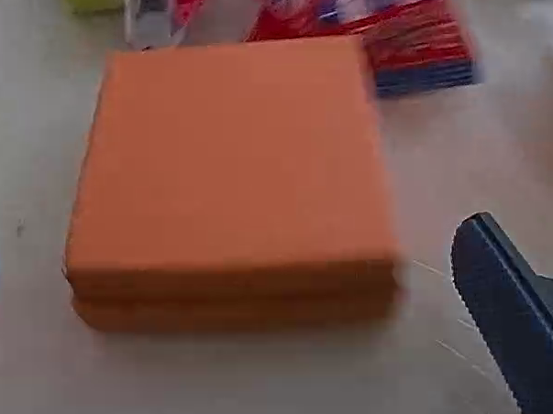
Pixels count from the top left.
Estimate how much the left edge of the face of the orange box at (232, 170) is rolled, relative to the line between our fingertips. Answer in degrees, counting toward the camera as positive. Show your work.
Normal (right, down, forward): x=-0.04, y=-0.56, z=-0.83
Line between the fingertips: x=0.99, y=-0.01, z=0.11
Result: -7
